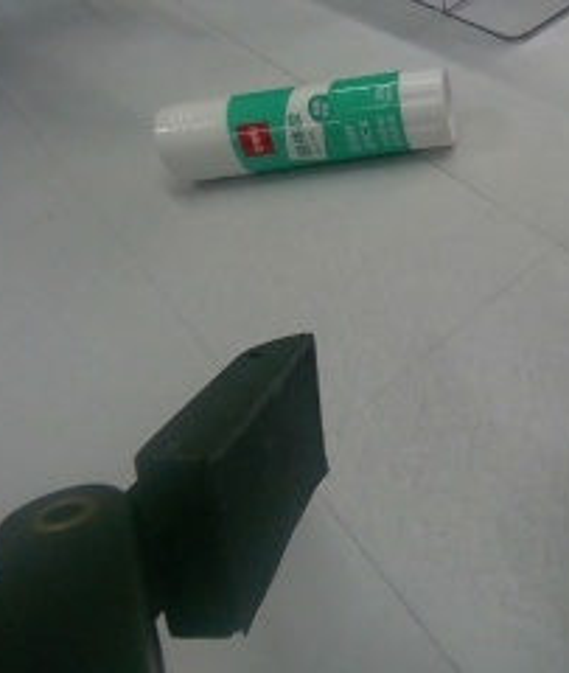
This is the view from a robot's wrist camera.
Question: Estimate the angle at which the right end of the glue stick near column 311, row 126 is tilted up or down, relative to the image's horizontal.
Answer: Up by 9°

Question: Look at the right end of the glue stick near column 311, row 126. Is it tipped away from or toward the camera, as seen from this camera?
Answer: Toward

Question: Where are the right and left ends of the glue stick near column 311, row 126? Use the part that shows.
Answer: column 451, row 105 and column 158, row 149

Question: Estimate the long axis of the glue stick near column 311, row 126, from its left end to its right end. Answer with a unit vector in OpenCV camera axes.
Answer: (0.91, -0.11, -0.40)

